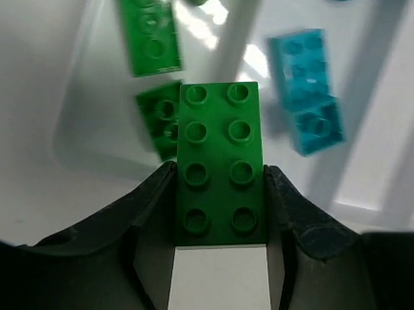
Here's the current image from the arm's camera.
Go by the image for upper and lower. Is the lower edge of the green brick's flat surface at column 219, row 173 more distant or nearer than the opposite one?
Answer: nearer
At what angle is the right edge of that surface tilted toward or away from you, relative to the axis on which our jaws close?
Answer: 2° away from me
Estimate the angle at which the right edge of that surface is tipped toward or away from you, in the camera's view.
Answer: 1° toward me
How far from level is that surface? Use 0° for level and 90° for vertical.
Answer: 40°
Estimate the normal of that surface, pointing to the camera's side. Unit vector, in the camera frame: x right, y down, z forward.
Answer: (-0.05, -0.31, -0.95)
